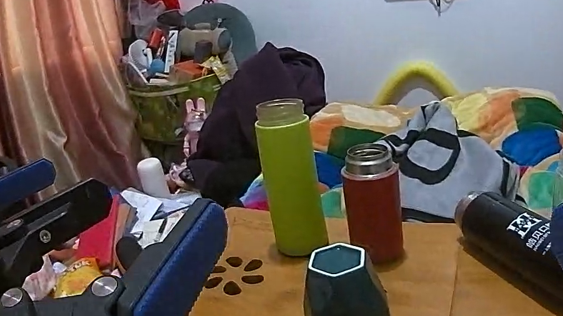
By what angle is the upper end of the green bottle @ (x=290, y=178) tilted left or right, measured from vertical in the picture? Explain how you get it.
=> Ends: upper (x=278, y=99); lower (x=305, y=255)
Result: 10 deg left
